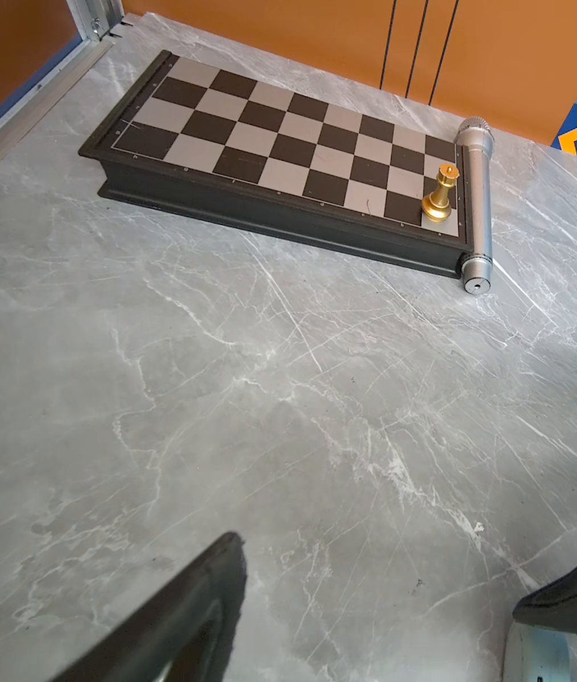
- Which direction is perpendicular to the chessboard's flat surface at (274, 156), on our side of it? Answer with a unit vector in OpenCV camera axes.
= [-0.02, -0.50, -0.86]
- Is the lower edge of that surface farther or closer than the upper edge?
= Closer
